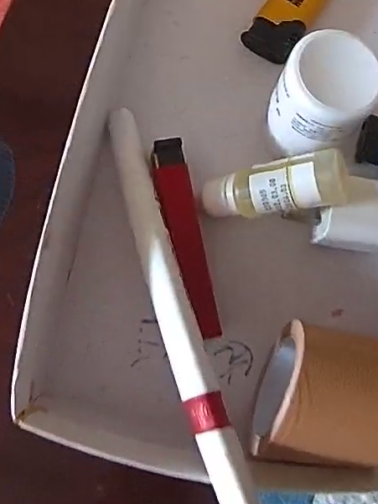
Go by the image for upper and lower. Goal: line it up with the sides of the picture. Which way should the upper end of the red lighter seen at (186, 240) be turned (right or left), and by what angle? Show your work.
Ends: upper (160, 139); lower (214, 338)
Result: turn it right by 15°
